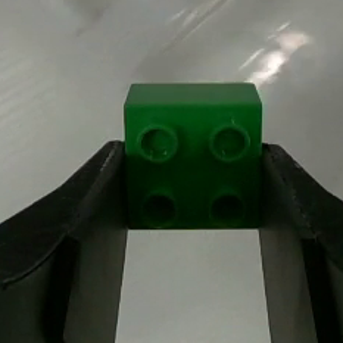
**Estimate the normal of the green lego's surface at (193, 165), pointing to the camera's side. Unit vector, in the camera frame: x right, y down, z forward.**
[-0.03, 0.31, -0.95]

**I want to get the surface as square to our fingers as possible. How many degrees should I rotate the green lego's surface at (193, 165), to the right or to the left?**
Turn it left by 2 degrees.

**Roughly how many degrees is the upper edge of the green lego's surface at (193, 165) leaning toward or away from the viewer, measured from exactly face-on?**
Toward by 18 degrees.

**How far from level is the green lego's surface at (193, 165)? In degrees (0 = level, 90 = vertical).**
11 degrees.

